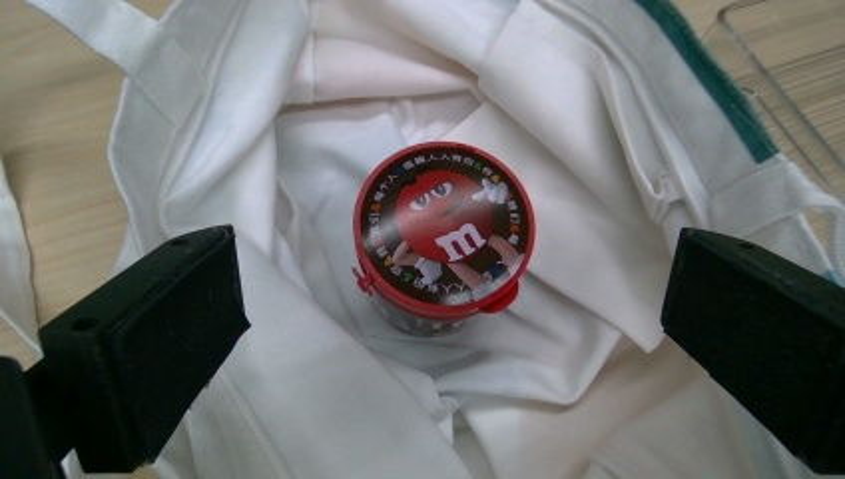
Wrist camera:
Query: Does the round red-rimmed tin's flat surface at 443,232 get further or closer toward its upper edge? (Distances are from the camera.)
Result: further
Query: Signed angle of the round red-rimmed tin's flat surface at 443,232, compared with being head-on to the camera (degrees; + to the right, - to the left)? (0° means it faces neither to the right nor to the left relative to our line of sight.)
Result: 3
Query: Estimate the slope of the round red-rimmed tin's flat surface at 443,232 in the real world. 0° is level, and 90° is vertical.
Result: 5 degrees
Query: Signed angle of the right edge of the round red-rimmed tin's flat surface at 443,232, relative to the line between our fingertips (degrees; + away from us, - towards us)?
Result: 1
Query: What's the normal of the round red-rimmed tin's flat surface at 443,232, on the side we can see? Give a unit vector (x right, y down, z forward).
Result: (0.01, -0.34, -0.94)
